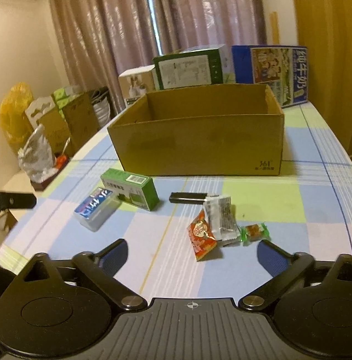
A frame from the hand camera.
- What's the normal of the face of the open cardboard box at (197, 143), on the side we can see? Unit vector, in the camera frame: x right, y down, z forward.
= [-0.23, 0.66, -0.72]
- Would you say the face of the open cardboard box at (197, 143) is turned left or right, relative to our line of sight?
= left
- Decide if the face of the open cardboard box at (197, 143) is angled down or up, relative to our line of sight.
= down
